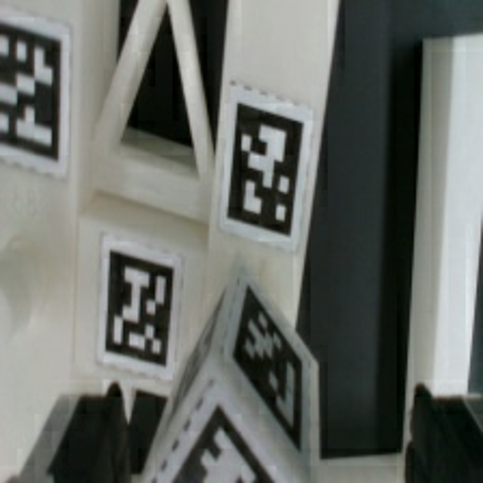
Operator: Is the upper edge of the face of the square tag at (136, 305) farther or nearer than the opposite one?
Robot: nearer
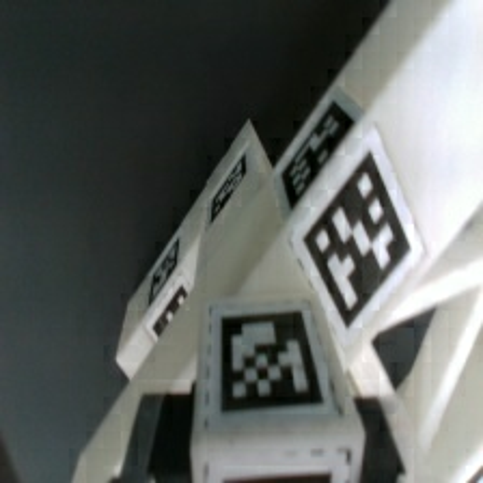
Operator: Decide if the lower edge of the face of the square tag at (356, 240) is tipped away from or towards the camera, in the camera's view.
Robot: away
